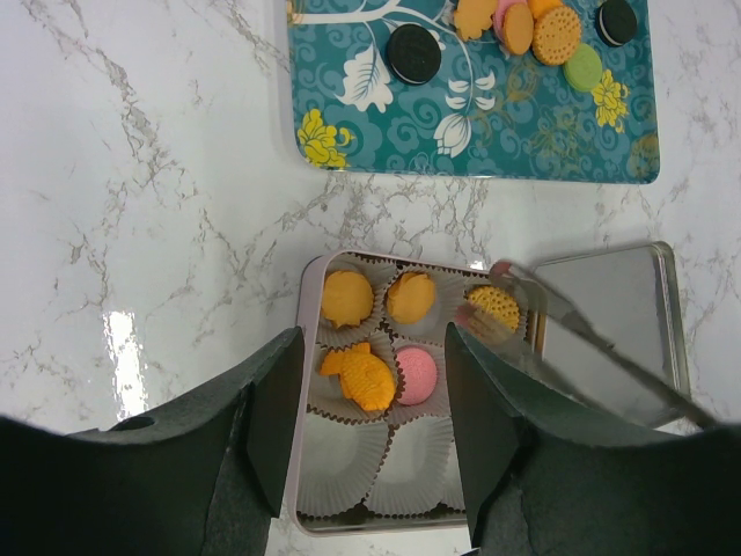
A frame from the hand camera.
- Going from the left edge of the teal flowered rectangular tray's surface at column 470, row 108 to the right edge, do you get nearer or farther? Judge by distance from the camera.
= Farther
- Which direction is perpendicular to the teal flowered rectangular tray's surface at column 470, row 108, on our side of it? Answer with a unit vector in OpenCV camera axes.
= (0.35, -0.04, -0.93)
